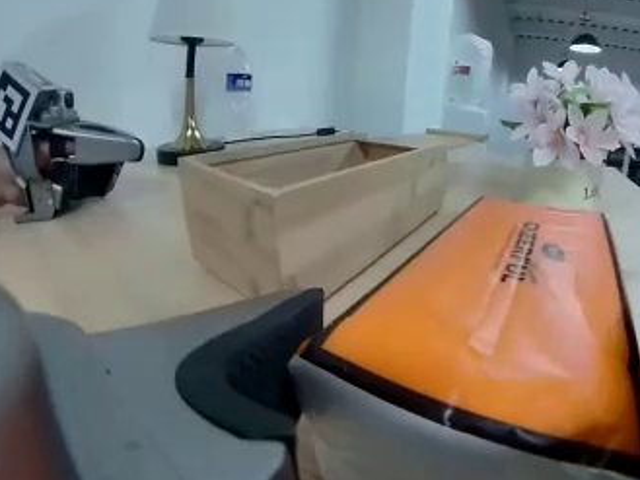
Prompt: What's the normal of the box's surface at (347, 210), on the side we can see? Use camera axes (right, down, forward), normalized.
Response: (0.71, 0.31, -0.64)

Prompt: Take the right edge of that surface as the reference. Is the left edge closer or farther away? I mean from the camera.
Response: closer

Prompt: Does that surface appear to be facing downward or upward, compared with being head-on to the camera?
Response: down

